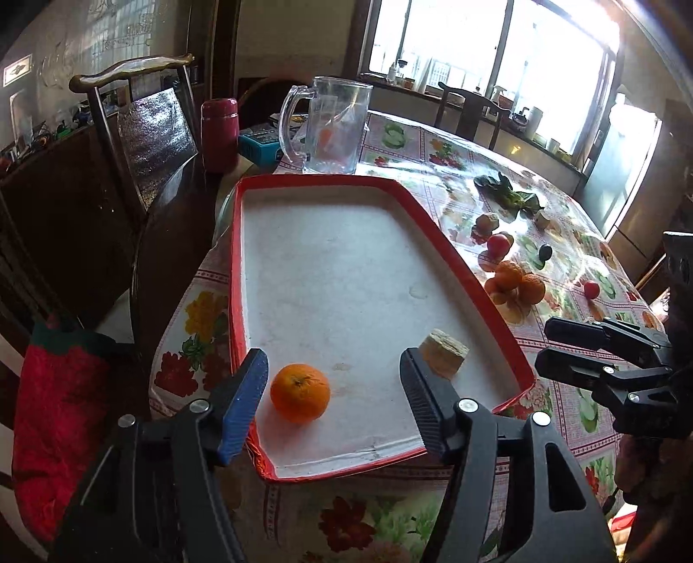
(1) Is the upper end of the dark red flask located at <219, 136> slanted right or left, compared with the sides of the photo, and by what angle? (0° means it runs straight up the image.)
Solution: 2° right
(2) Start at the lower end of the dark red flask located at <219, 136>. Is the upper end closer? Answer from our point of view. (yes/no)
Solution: yes
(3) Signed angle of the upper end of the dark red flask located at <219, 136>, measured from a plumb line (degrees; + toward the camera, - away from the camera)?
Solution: -7
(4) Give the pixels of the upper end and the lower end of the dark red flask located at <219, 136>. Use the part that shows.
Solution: <221, 98> and <219, 174>
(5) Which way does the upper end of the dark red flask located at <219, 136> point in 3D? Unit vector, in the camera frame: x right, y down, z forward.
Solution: (0.19, -0.76, -0.62)
